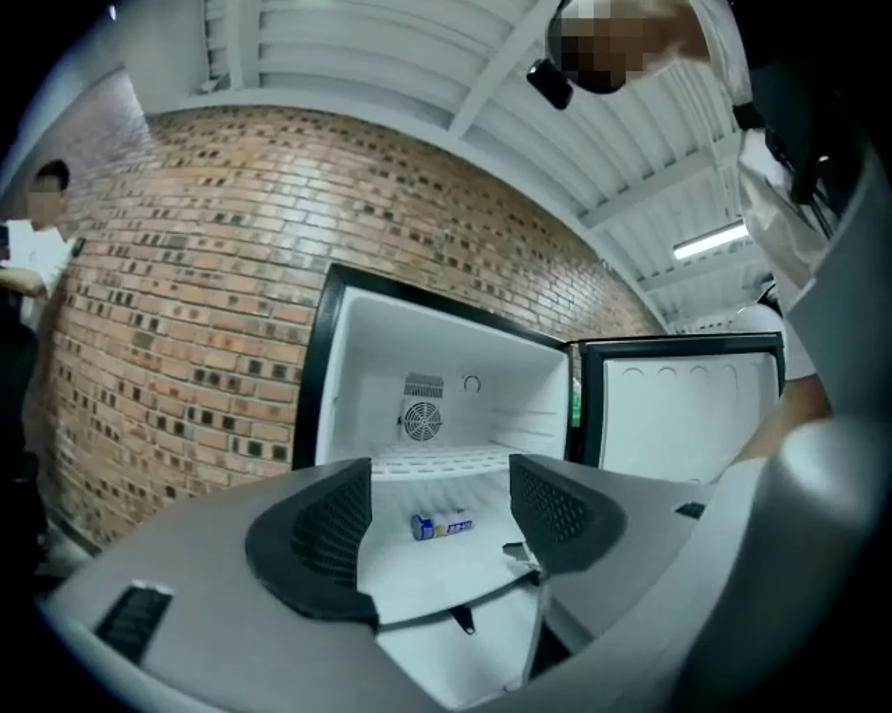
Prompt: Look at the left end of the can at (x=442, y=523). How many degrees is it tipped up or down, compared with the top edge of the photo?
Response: down by 10°

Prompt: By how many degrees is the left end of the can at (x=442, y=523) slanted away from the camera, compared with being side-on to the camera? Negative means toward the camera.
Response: -30

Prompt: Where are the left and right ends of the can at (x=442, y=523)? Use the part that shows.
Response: (x=412, y=528) and (x=472, y=517)

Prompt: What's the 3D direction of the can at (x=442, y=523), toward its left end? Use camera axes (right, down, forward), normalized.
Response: (-0.85, -0.22, -0.48)

